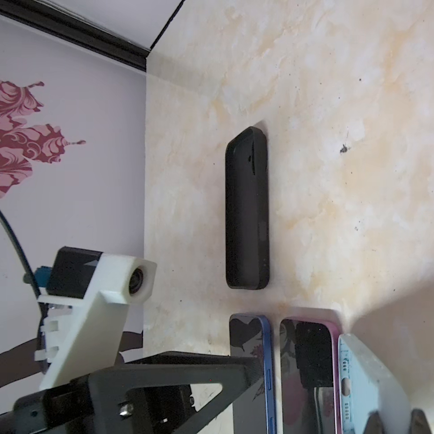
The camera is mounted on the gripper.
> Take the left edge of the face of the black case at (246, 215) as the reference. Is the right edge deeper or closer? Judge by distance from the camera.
closer
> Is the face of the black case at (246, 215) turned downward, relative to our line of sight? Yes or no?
no
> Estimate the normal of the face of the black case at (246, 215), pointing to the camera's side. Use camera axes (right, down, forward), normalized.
x=-0.92, y=-0.08, z=-0.38
